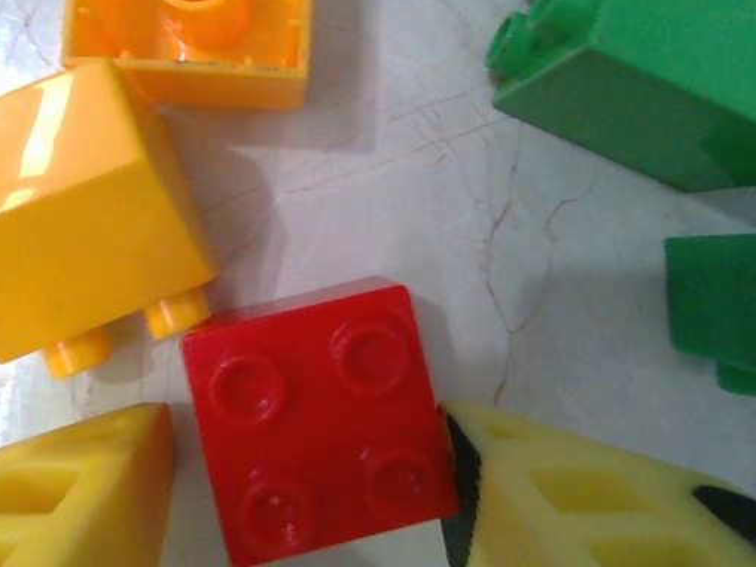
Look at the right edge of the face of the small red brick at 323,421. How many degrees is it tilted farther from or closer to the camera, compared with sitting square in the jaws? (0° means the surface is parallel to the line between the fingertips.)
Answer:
farther by 3 degrees
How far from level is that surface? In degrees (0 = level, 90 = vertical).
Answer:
1 degree
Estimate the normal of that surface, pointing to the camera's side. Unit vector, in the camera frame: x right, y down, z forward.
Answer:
[0.18, 0.06, -0.98]
